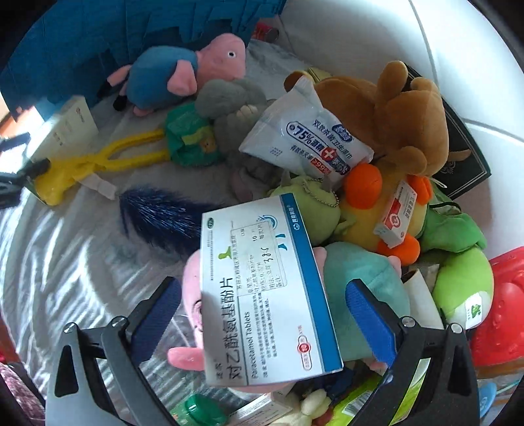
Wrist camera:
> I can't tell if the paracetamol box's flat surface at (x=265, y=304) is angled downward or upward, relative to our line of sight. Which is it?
up
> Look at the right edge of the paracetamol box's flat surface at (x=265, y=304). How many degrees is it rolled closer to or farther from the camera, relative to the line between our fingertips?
12 degrees closer
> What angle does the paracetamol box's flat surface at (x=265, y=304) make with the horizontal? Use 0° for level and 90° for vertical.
30 degrees
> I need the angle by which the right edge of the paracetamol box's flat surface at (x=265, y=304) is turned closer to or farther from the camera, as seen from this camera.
11 degrees closer
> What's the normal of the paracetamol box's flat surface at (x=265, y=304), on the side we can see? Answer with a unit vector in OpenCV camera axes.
x=-0.21, y=-0.62, z=-0.76
